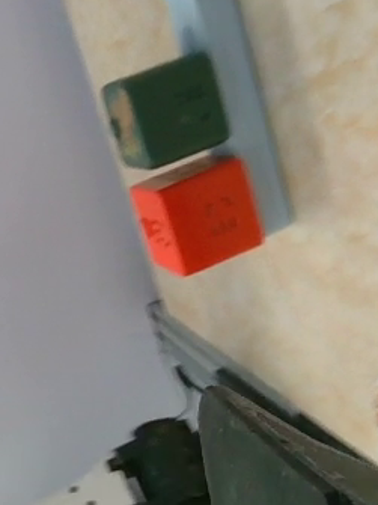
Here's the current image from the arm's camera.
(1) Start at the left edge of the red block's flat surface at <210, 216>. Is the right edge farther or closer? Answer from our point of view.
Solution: Farther.
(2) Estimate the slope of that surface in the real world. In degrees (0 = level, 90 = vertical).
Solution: 89°.
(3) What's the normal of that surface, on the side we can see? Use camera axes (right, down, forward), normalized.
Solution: x=0.40, y=0.15, z=-0.90
